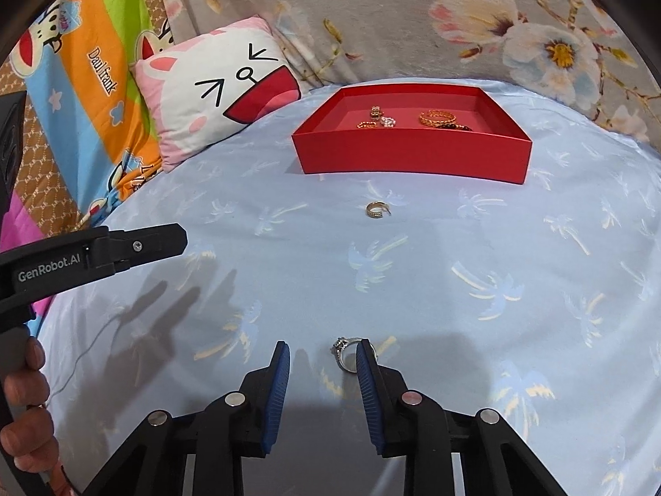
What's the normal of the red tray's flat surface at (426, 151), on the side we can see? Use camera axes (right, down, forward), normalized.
[-0.25, 0.73, -0.63]
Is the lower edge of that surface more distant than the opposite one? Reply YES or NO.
YES
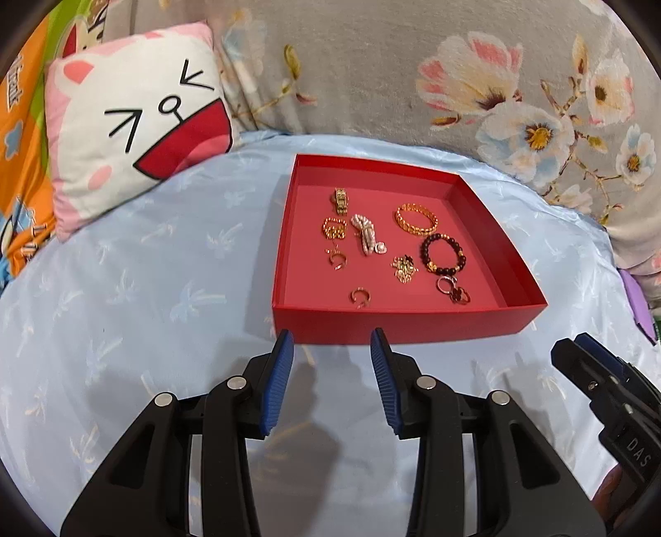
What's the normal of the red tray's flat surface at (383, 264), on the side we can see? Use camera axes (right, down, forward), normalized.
[0.10, -0.66, -0.74]
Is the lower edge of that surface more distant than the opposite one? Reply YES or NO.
NO
